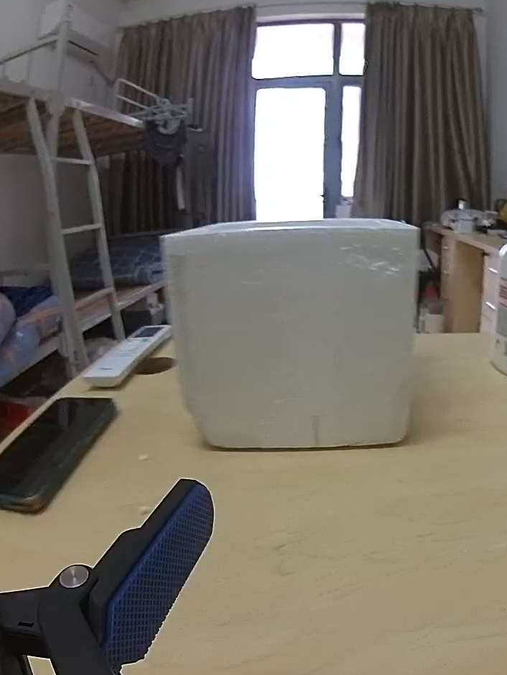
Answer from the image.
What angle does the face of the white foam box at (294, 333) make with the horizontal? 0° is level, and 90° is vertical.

89°.

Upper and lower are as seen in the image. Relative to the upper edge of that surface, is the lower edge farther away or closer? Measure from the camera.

Farther away.

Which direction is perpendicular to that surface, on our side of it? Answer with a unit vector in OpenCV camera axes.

[-0.16, 0.30, -0.94]

